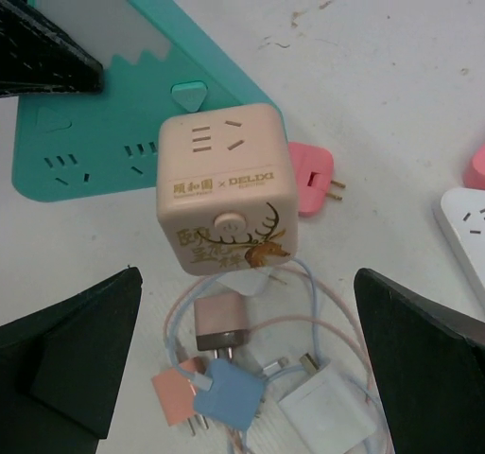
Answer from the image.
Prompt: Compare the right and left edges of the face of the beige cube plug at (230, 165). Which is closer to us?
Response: The right edge.

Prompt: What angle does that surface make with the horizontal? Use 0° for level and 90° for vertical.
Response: 19 degrees.

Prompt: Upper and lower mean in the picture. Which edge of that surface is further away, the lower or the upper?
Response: The upper edge.

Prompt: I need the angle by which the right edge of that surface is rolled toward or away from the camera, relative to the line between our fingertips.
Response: 5 degrees toward the camera.

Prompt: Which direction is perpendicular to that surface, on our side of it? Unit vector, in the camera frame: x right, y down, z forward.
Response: (-0.11, -0.55, -0.83)

